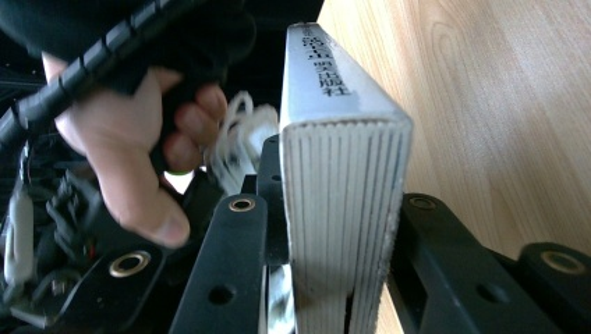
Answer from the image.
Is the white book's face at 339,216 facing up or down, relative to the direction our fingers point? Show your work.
Normal (right, down, forward): [-0.02, 0.47, -0.88]
Fingers: [0.00, -0.30, 0.95]
Result: down
